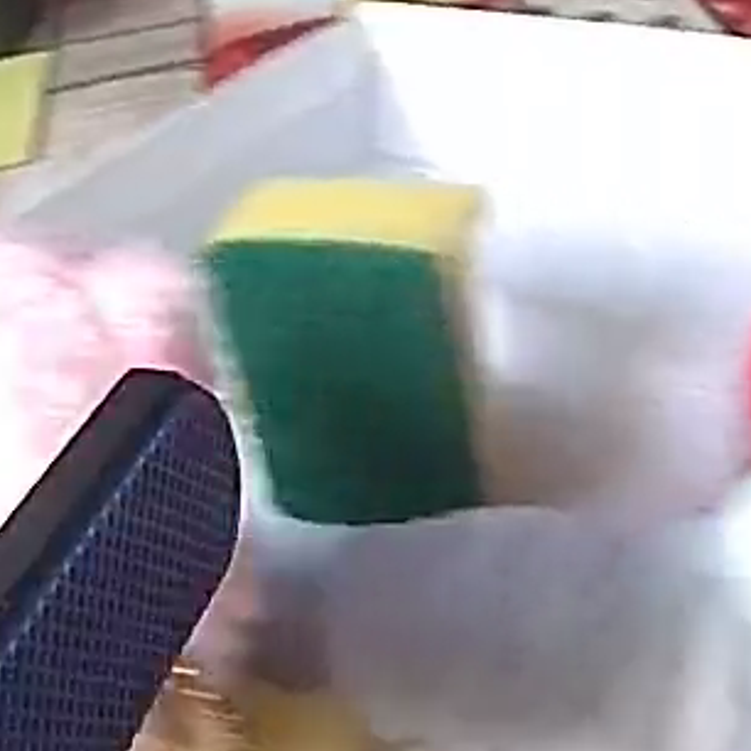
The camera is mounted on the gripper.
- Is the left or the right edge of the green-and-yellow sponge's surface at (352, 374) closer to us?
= Right
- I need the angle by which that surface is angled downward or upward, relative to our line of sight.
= Down by 33°
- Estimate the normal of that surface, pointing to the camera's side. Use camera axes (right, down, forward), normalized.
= (-0.22, 0.52, -0.82)
